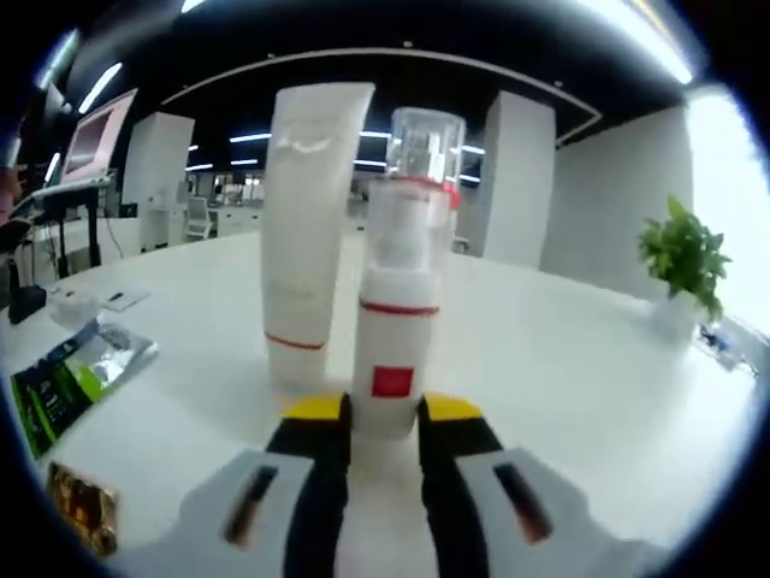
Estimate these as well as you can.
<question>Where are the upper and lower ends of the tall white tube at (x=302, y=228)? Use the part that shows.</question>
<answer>(x=326, y=76) and (x=301, y=384)</answer>
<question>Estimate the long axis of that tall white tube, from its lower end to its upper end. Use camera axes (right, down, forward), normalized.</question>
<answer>(0.11, -0.96, -0.24)</answer>
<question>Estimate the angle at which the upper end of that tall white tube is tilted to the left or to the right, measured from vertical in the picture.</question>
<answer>5 deg right.</answer>
